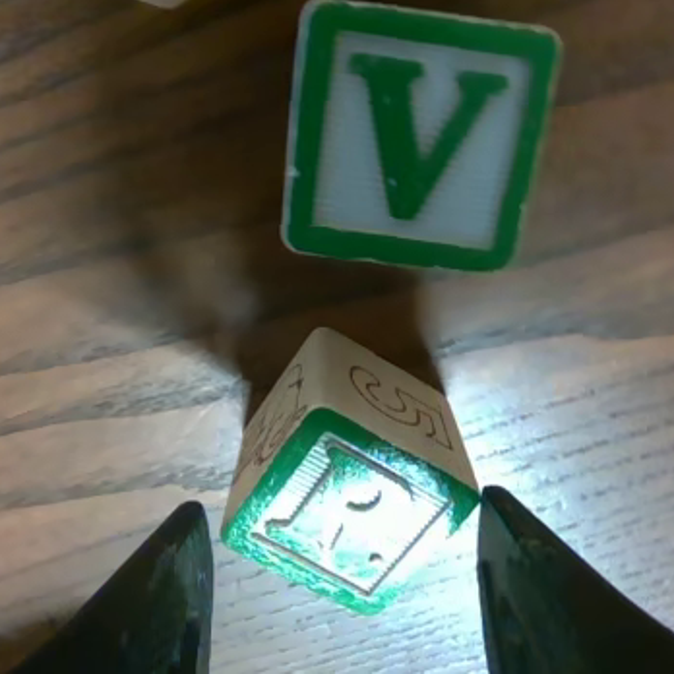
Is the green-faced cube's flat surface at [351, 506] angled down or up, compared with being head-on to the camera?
down
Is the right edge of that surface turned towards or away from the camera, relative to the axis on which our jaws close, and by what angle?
1° away
